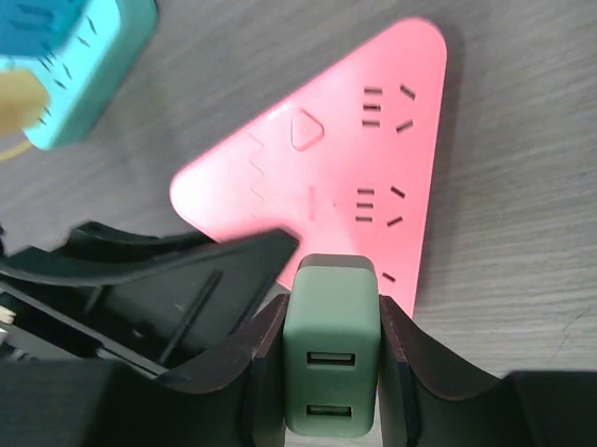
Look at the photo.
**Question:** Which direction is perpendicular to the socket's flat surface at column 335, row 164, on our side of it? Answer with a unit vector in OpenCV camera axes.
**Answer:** x=-0.07, y=0.31, z=-0.95

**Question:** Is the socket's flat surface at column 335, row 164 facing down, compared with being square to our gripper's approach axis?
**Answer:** No.

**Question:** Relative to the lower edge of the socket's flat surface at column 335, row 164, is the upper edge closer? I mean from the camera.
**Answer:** Yes.

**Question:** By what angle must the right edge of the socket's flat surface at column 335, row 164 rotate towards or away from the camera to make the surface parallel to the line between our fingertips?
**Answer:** Turn it towards the camera by 2 degrees.

